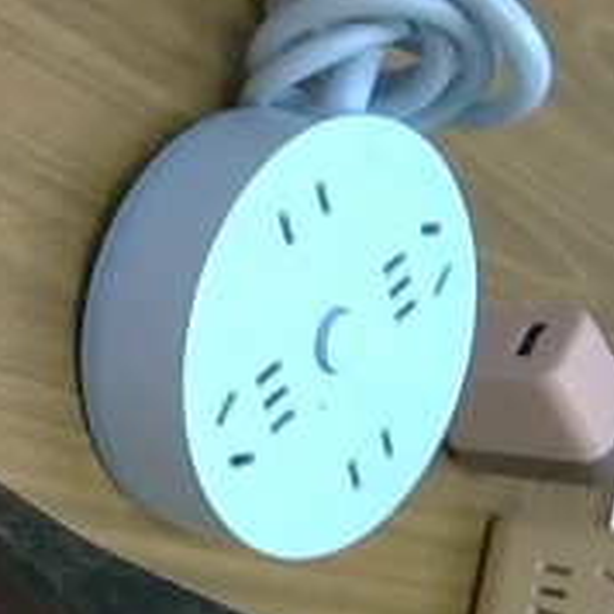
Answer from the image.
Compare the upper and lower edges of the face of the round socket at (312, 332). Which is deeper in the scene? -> Lower
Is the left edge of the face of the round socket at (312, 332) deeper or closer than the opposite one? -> Closer
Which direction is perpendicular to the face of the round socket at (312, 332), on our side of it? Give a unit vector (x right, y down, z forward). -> x=0.80, y=0.14, z=-0.59
